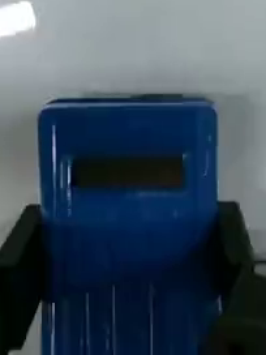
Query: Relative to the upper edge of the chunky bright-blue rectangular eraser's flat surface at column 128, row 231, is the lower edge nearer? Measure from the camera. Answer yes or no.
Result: No
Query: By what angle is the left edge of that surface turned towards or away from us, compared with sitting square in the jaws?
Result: Towards by 1 degree
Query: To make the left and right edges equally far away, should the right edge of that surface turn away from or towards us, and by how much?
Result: Turn it away from us by 4 degrees
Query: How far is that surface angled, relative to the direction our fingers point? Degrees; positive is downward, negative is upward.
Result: -9
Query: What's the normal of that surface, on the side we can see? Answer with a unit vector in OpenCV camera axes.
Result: x=-0.05, y=0.22, z=-0.97
